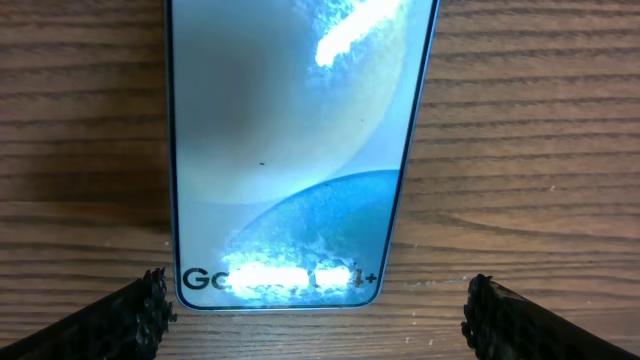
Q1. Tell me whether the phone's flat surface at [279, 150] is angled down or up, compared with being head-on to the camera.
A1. down

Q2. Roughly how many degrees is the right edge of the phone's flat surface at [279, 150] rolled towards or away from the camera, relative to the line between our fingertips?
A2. away by 9 deg

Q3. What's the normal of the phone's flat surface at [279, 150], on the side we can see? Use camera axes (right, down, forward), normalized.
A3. (0.14, 0.36, -0.92)

